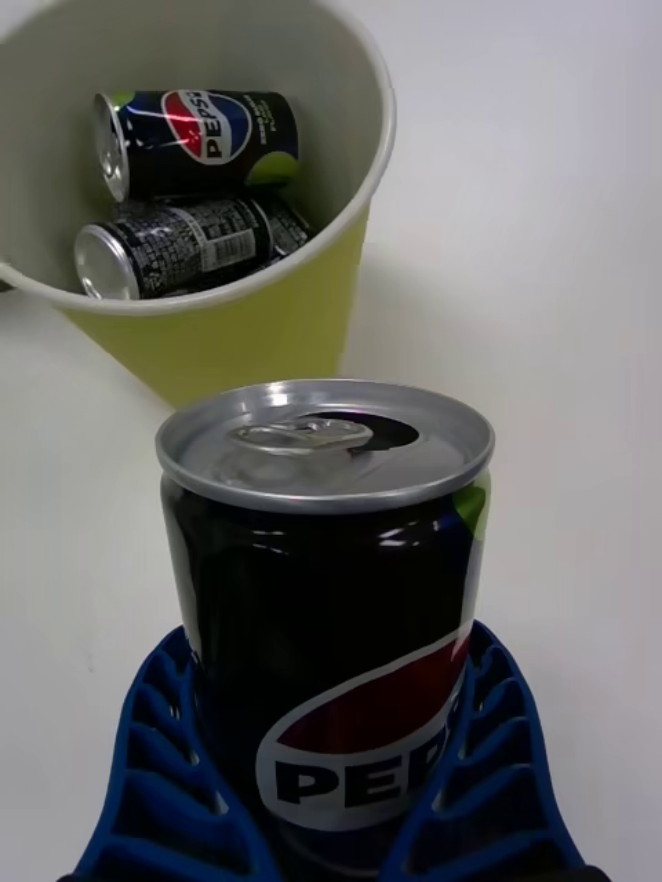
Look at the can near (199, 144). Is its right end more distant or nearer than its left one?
More distant
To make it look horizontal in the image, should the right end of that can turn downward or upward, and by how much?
Turn it 1° down
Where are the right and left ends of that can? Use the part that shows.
(297, 141) and (96, 146)
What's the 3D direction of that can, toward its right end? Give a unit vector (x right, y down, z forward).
[0.88, -0.24, 0.41]
